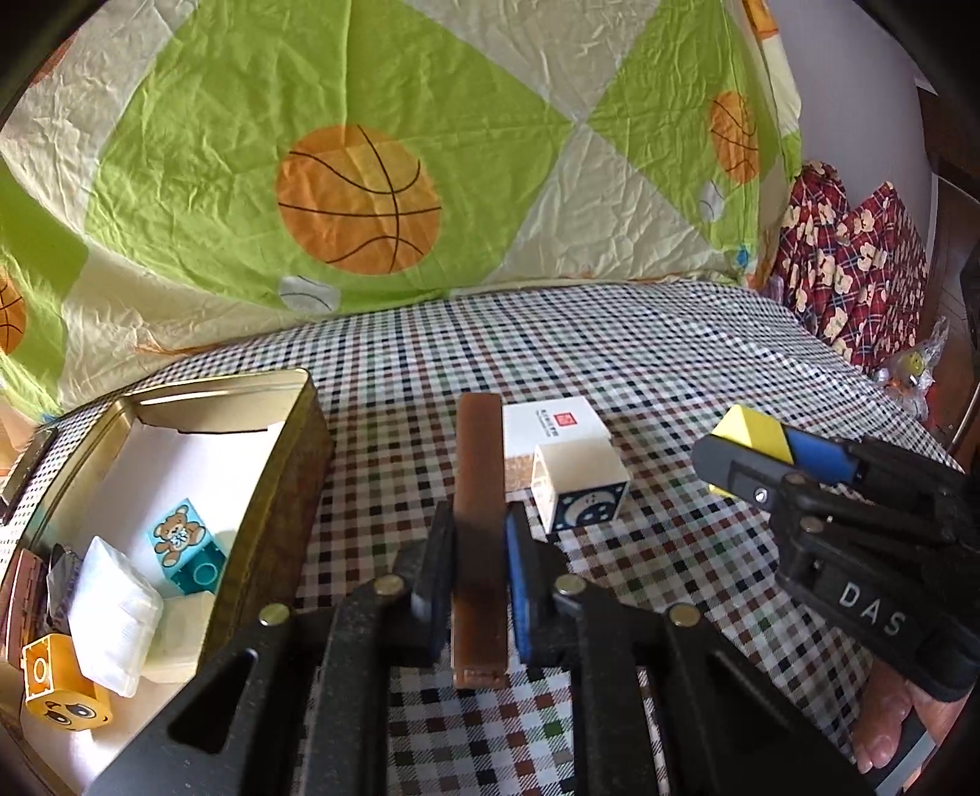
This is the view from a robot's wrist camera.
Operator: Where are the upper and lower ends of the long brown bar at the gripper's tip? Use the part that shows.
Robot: (482,392) and (480,689)
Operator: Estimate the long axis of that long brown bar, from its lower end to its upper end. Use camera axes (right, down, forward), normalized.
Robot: [-0.01, -0.78, 0.62]
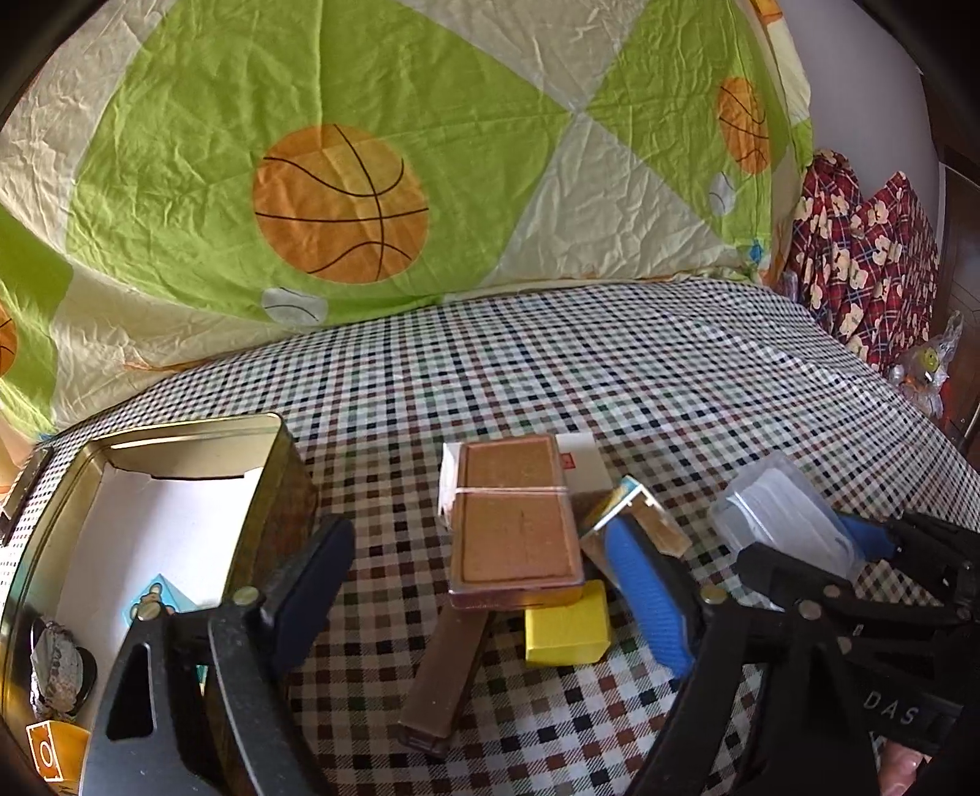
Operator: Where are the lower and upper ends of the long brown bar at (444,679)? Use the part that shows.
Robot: (418,750) and (469,605)
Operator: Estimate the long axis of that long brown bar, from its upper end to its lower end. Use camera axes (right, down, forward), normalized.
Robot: [-0.24, 0.59, -0.77]
